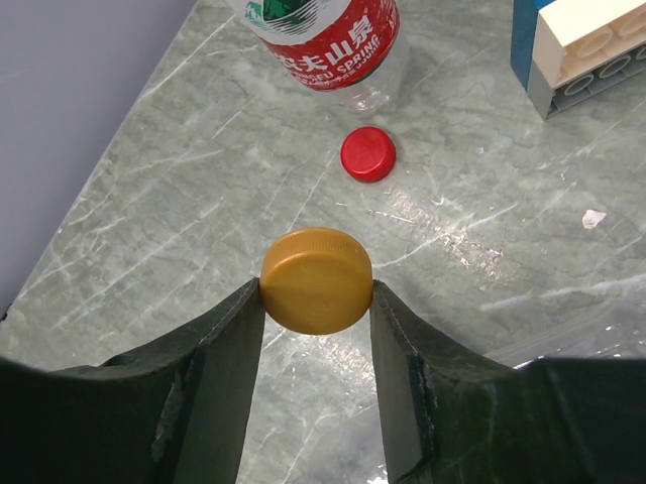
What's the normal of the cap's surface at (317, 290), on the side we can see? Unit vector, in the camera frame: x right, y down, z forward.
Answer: [-0.06, 0.50, -0.87]
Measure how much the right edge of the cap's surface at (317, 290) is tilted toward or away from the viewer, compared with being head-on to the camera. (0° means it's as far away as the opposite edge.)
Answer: 5 deg toward
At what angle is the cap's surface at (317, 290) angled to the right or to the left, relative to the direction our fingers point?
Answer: 2 deg left
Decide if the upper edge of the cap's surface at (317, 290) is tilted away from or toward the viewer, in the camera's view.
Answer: toward
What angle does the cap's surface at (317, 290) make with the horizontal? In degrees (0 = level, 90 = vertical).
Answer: 42 deg
